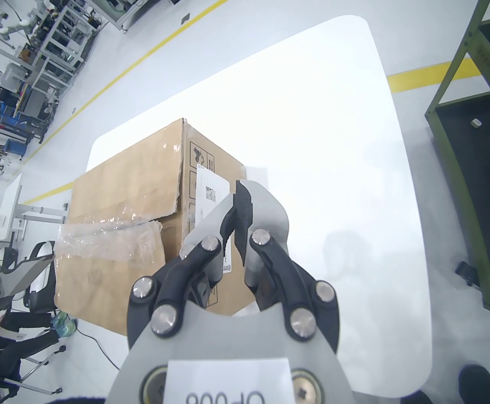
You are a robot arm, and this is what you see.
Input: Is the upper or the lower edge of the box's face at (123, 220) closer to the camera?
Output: lower
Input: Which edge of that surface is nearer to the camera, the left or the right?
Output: right
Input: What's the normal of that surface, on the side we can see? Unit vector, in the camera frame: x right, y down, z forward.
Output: [-0.48, -0.21, -0.85]
